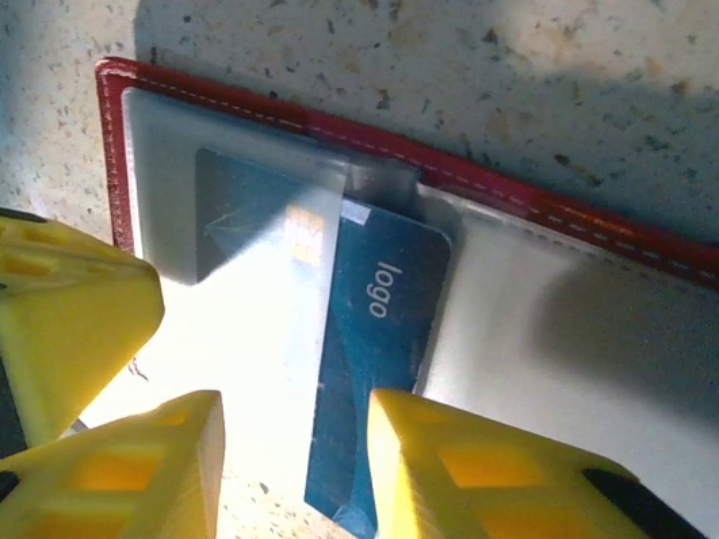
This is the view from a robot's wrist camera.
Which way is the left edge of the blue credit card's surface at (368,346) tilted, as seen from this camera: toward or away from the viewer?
Away.
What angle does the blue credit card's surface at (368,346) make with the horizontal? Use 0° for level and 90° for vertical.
1 degree.
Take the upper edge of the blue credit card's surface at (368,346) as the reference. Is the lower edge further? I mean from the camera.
Yes.
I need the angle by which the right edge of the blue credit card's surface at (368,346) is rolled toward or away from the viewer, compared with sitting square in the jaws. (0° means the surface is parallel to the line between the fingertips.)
Toward by 38 degrees.
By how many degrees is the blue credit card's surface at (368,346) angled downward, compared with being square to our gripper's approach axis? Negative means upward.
0
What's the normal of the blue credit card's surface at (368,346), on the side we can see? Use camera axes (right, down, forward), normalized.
(-0.52, 0.43, -0.74)
